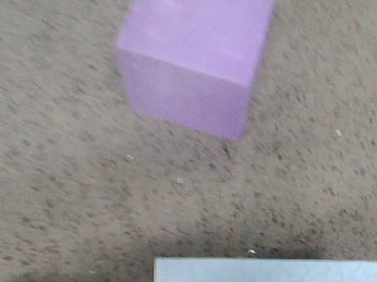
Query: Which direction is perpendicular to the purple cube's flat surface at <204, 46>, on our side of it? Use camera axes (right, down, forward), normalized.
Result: (-0.01, -0.42, -0.91)
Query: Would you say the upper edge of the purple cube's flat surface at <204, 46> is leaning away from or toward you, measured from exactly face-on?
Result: Away
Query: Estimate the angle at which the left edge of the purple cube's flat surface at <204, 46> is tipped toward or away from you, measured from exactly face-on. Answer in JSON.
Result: {"direction": "toward", "degrees": 2}
